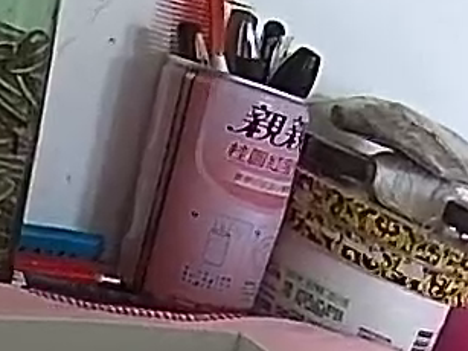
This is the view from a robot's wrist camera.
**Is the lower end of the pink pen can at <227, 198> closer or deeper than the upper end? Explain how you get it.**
Ends: lower <198, 316>; upper <253, 81>
Axis, upper to lower (right, down, forward): (-0.27, 0.95, 0.15)
Result: Deeper

